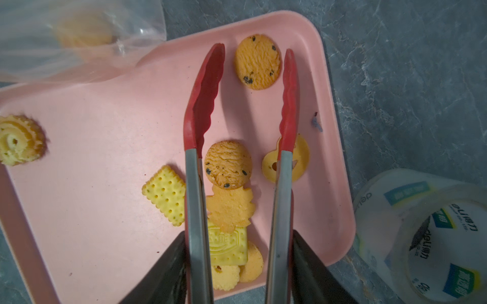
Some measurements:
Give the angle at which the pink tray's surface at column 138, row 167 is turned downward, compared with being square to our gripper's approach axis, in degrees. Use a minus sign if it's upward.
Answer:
-21
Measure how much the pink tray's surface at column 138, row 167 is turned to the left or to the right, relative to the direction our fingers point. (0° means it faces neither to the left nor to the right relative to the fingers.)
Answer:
3 degrees to the right
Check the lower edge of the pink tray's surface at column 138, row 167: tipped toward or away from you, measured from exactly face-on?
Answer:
Away from me
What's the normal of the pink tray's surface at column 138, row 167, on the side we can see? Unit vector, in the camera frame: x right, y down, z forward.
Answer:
x=0.06, y=0.13, z=-0.99
